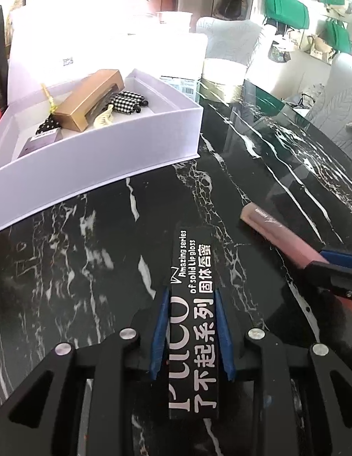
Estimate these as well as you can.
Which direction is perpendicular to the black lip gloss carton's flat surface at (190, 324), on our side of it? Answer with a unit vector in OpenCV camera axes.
(-0.05, -0.57, -0.82)
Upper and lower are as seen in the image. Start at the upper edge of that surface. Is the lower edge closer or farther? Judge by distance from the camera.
Closer.
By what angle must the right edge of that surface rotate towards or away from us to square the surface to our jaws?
0°.
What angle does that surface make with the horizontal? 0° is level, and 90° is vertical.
5°.
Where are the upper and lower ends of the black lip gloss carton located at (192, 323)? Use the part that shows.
(190, 226) and (194, 419)
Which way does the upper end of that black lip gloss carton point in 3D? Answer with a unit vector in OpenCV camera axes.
(0.02, -0.82, 0.58)
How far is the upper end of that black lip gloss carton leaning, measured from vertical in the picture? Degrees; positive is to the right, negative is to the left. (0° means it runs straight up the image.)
-1
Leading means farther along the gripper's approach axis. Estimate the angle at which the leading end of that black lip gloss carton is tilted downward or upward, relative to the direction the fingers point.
42° upward.
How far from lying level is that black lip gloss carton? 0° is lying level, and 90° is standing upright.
0°.
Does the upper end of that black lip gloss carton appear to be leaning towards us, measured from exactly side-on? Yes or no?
No.
